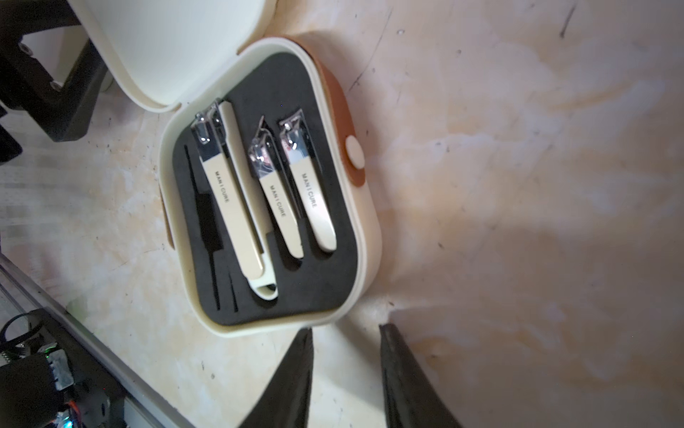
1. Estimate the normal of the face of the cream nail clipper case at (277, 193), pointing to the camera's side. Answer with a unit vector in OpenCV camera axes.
(-0.40, 0.11, -0.91)
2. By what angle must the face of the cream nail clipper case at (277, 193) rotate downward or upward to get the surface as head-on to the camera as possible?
Turn it 3° up
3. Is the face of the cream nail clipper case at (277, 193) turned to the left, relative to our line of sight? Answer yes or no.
Yes
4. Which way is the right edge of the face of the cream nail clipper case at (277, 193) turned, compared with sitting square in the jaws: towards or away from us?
Towards
